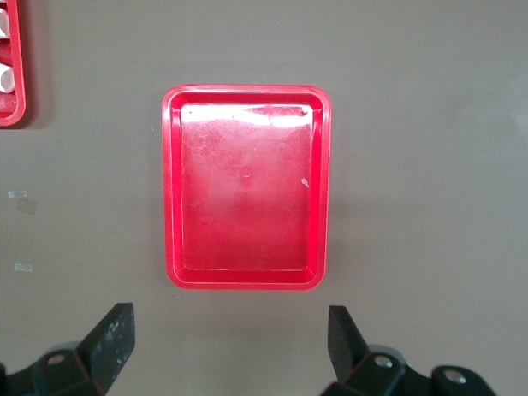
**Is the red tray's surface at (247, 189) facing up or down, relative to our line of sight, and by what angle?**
down by 7°

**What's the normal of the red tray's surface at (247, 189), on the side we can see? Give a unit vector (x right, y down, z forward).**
(0.01, 0.15, -0.99)

